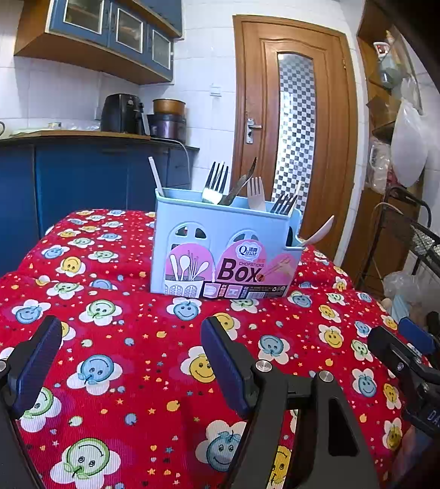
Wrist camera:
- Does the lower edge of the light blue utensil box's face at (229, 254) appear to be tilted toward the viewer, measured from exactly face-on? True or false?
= false
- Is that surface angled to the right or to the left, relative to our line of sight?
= right
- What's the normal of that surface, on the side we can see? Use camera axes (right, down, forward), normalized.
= [0.26, 0.40, -0.88]
